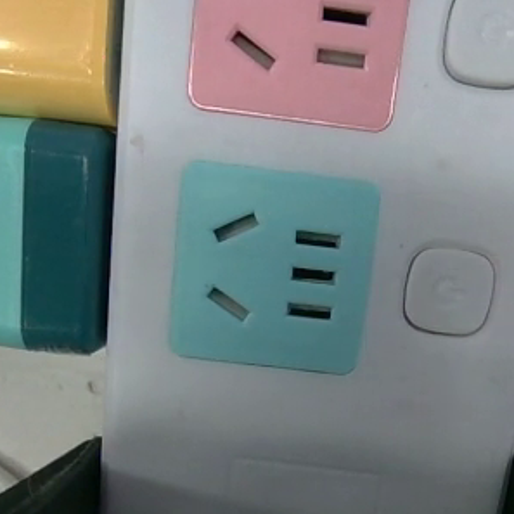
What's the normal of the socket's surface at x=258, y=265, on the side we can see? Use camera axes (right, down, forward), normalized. [-0.10, 0.11, -0.99]
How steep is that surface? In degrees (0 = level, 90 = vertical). 13 deg
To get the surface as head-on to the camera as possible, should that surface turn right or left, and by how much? turn it right by 6 deg
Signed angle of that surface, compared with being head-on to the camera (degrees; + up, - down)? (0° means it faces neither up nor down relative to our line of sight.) -7
